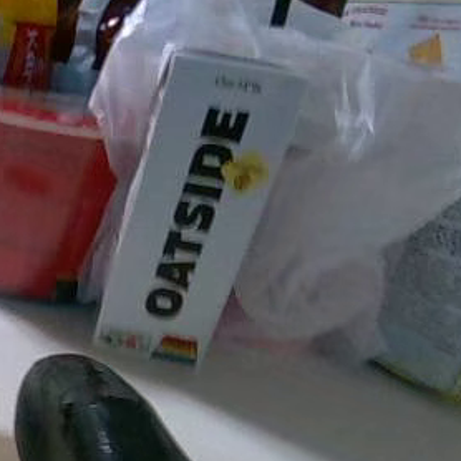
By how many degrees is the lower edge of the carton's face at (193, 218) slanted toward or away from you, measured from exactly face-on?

18° away.

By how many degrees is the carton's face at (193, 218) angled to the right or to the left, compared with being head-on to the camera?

5° right.

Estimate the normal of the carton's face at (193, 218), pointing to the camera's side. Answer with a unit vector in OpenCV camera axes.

(0.13, 0.33, -0.94)

